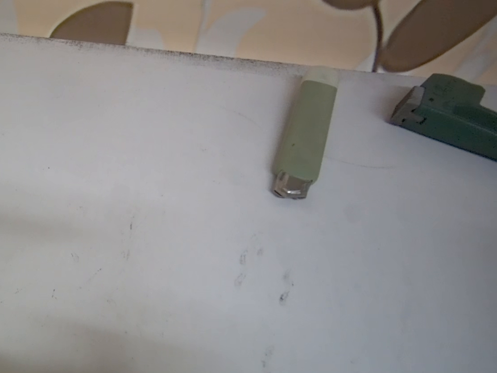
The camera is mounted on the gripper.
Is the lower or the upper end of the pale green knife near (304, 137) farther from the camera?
The upper end

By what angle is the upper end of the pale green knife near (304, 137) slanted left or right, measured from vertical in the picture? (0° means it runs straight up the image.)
Right by 15°

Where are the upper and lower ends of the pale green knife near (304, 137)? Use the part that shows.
(323, 67) and (288, 198)

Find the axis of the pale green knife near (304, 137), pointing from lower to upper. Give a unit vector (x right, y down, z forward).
x=0.17, y=-0.62, z=0.77

